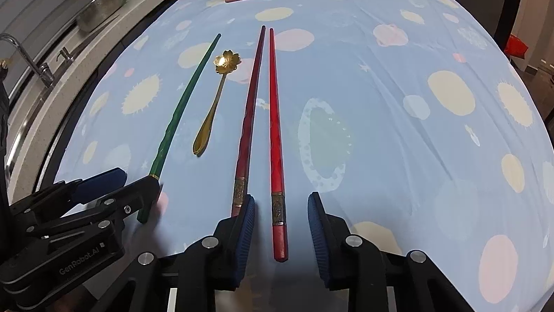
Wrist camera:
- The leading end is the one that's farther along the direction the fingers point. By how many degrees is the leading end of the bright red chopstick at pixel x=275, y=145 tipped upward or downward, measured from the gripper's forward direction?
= up by 43°
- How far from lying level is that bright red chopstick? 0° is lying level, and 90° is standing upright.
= 1°
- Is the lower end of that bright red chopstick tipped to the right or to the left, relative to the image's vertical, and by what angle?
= right by 3°
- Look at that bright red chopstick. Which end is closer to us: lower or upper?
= lower
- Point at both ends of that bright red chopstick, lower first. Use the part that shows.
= x=281, y=261 and x=271, y=28
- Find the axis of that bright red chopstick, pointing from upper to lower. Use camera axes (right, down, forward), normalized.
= [0.04, 0.86, -0.50]
